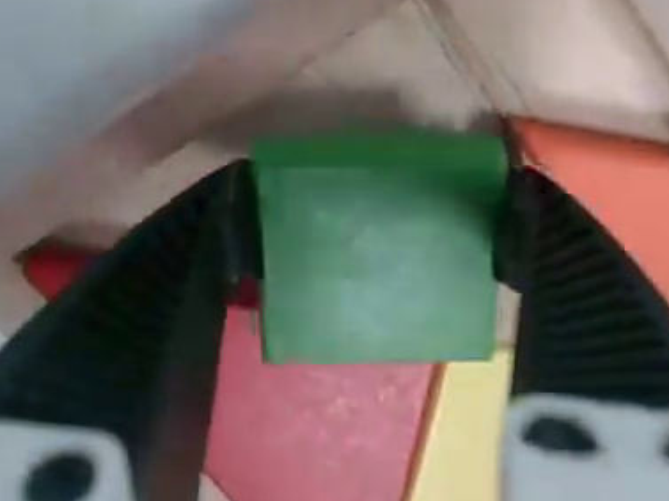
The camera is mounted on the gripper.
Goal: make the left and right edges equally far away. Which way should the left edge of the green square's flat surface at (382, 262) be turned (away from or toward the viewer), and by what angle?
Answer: Turn it away from the viewer by 5 deg.
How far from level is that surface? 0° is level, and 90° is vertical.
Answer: 1 deg.
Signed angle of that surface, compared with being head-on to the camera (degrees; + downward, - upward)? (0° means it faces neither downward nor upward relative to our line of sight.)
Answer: 28
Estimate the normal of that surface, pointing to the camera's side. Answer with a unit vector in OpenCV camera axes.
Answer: (0.02, 0.45, -0.89)
